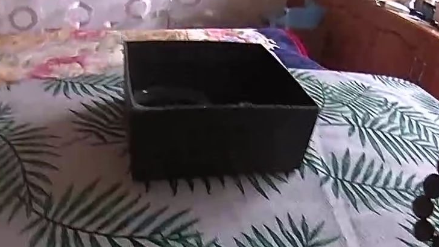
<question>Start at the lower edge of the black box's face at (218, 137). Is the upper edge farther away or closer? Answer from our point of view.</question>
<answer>closer</answer>
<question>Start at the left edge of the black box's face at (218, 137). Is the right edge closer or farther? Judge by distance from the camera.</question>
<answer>farther</answer>
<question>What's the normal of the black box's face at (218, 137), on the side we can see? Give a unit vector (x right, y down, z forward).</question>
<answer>x=0.24, y=0.54, z=-0.81</answer>
